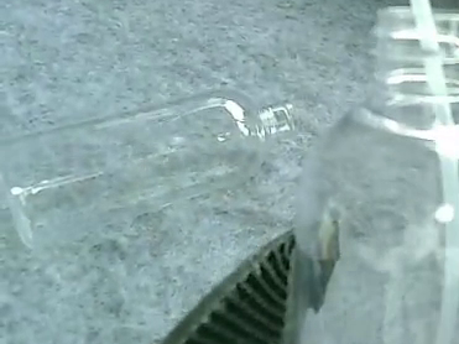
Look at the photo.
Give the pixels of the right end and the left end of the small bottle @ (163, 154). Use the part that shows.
(292, 109) and (8, 210)

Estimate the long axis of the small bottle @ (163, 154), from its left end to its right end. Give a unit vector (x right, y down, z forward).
x=0.87, y=-0.36, z=0.33

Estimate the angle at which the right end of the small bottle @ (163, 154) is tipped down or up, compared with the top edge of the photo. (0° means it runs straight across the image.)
20° up

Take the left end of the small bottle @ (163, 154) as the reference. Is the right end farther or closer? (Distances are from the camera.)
farther

